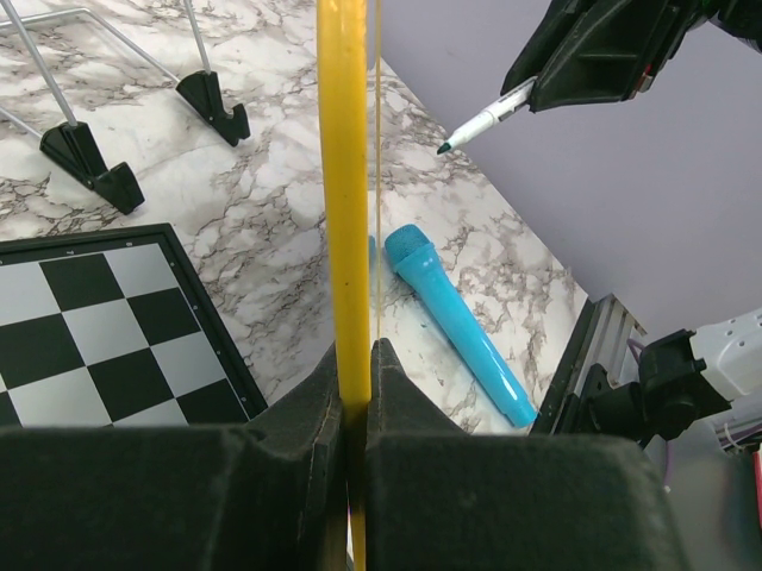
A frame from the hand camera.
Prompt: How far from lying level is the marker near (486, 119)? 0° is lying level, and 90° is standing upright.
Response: 32 deg.

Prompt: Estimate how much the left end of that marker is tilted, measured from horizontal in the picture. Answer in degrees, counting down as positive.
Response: 35

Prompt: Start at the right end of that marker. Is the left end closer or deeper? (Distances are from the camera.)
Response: Closer.

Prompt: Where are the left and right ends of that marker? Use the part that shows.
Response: (437, 153) and (539, 82)

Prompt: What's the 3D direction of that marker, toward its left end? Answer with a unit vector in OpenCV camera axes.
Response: x=-0.75, y=0.58, z=-0.32

